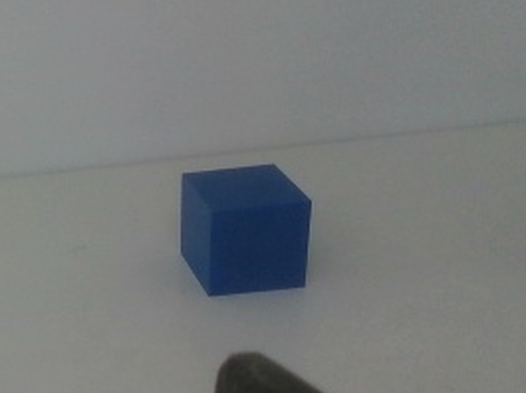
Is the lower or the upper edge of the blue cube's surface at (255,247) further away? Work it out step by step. Normal (right, down, forward): (0.36, 0.45, -0.82)
Result: lower
